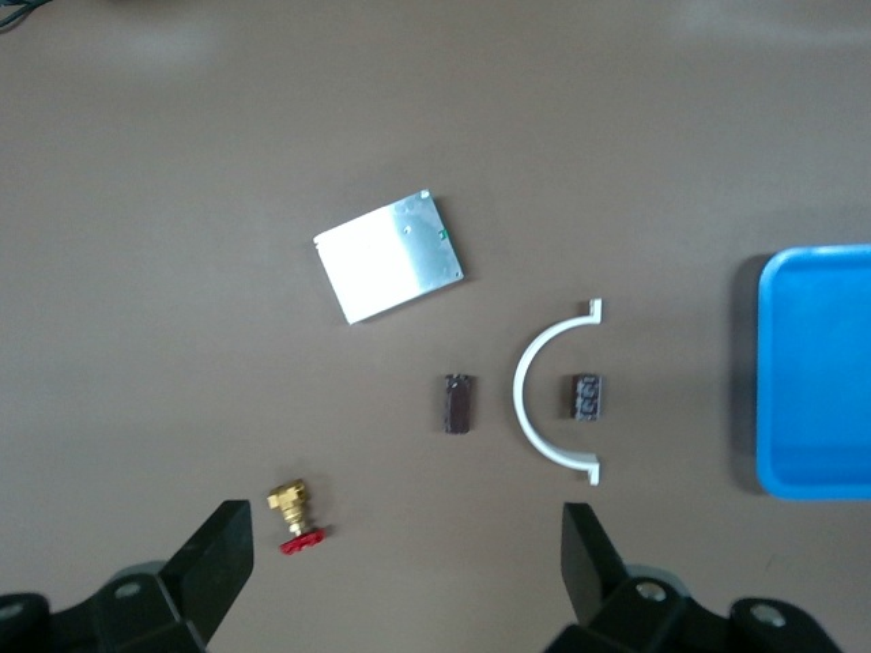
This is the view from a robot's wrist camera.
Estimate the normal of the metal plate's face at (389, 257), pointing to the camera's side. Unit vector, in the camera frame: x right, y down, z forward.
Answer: x=-0.06, y=0.09, z=-0.99
